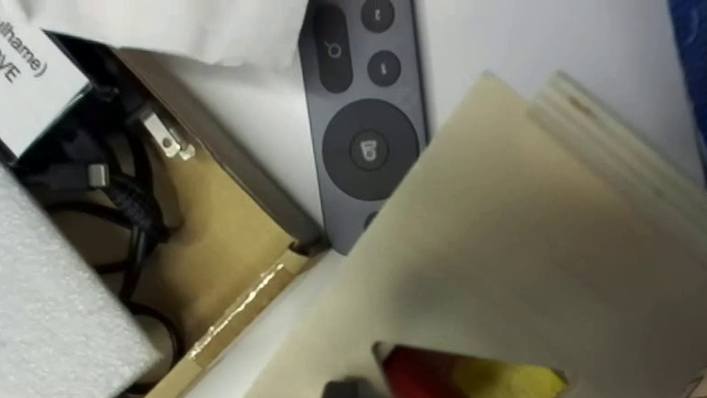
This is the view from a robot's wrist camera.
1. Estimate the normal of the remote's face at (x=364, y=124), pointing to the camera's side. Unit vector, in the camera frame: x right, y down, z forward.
(-0.14, 0.09, -0.99)
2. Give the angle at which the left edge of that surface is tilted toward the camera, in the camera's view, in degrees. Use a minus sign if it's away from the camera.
-7
